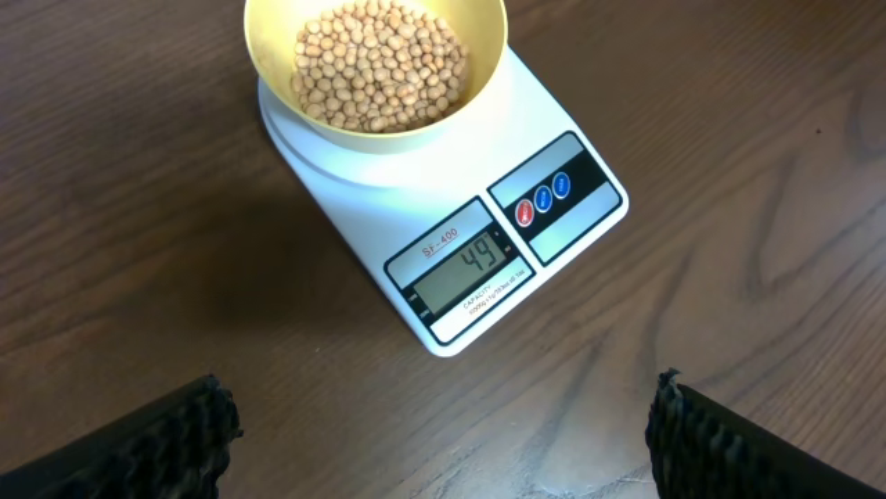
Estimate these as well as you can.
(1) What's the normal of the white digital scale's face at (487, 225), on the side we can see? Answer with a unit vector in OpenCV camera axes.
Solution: (0.20, -0.16, -0.97)
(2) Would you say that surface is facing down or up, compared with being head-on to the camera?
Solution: up
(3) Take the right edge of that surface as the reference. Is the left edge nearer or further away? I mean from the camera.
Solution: nearer
